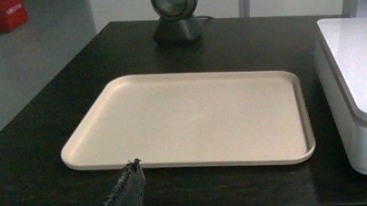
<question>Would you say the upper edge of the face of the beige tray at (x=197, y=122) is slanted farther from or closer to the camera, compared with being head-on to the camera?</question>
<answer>farther</answer>
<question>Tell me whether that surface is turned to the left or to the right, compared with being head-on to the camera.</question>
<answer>left</answer>
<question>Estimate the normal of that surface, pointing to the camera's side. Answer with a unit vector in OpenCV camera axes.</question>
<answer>[-0.14, -0.85, -0.51]</answer>
